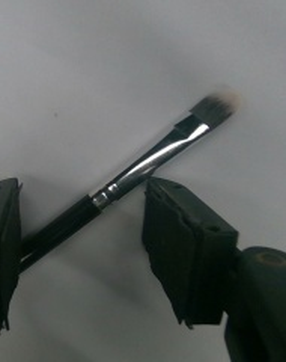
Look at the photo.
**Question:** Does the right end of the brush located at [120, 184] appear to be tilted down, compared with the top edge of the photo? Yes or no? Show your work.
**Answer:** Ends: right [237, 95]; left [16, 263]
Result: No

